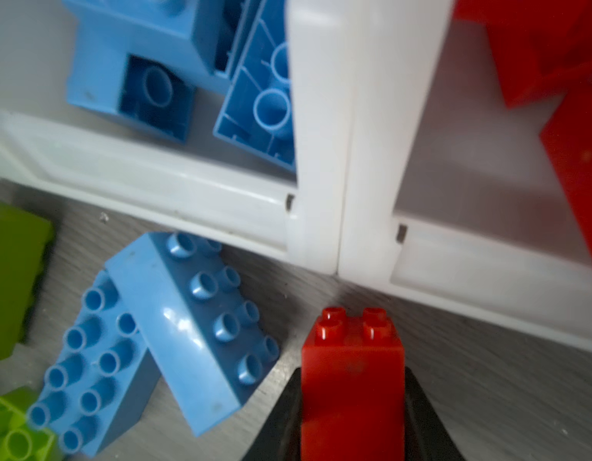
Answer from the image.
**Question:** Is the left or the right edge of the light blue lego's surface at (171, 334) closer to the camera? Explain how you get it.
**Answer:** Normal (right, down, forward): (-0.31, -0.02, -0.95)
Result: Right

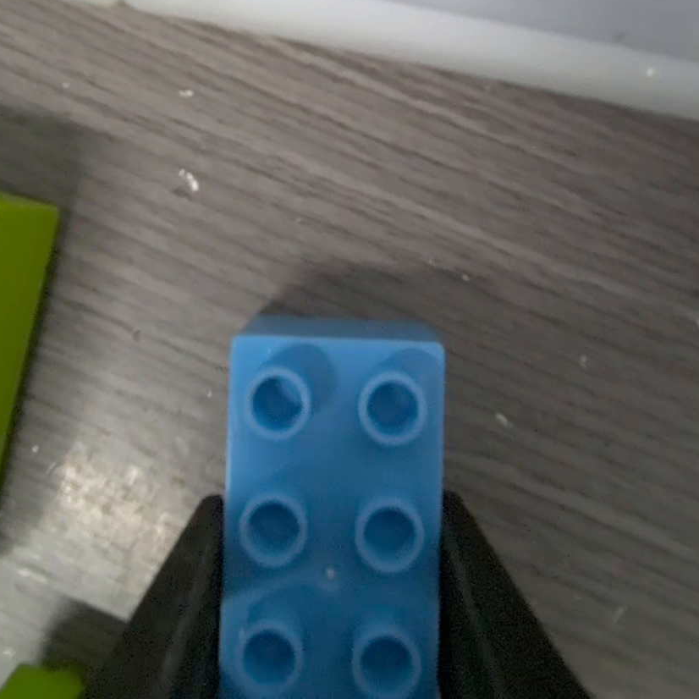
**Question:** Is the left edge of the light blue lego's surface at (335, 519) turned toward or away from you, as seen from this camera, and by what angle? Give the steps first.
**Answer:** Normal (right, down, forward): (0.03, 0.12, -0.99)
Result: Toward by 1°

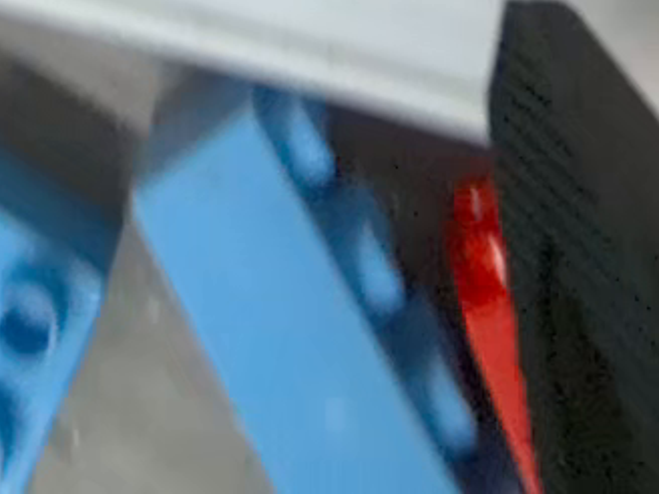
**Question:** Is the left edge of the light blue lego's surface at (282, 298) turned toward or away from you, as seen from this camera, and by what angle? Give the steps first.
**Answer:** Normal (right, down, forward): (0.01, 0.34, -0.94)
Result: Away by 1°

